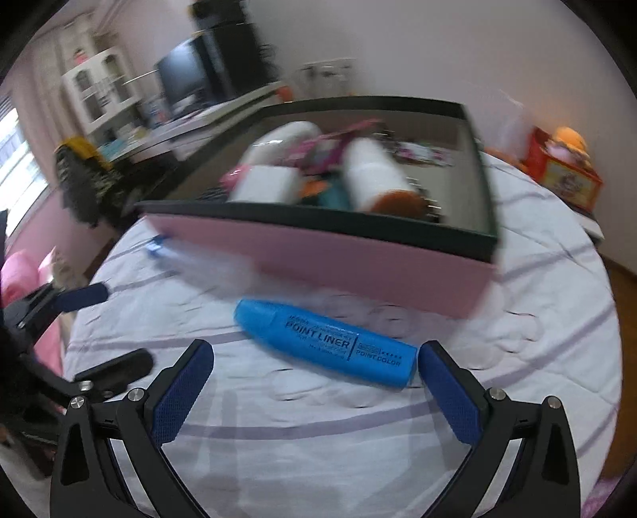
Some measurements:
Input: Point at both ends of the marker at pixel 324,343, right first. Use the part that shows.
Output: 415,372 and 235,308
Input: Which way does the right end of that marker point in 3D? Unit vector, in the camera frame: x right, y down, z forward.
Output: (0.89, 0.21, -0.40)
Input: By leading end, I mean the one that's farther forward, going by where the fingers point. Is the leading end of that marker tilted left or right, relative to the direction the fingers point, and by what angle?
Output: 63 degrees left.
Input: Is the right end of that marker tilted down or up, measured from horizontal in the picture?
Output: Down.
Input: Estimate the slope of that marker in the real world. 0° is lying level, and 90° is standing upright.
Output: 1 degree.
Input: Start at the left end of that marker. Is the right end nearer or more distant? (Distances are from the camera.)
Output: Nearer.
